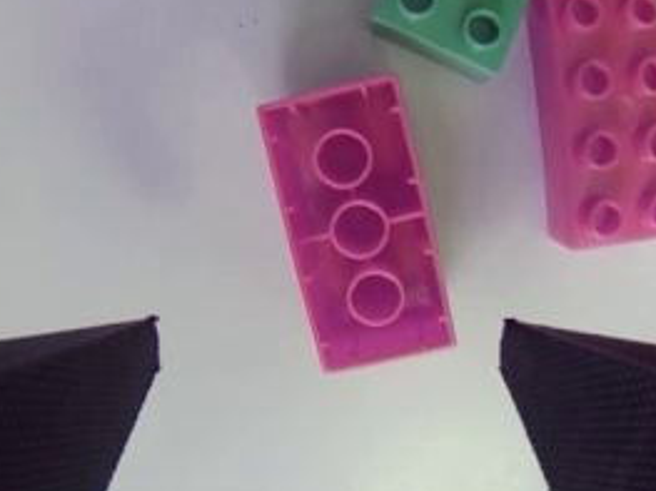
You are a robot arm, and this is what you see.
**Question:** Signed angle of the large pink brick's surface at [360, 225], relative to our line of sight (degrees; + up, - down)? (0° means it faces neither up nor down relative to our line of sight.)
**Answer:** -7

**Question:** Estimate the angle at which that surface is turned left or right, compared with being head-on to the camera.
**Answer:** 0 deg

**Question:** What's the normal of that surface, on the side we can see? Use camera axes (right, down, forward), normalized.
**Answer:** [-0.05, 0.16, -0.99]

